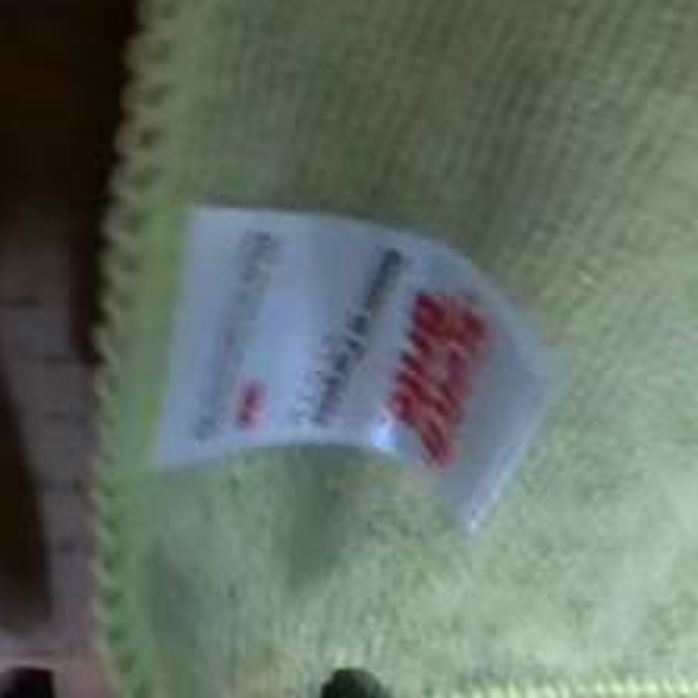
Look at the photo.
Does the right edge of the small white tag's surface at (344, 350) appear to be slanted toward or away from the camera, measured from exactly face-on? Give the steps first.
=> Normal (right, down, forward): (0.44, 0.47, -0.76)
Result: away
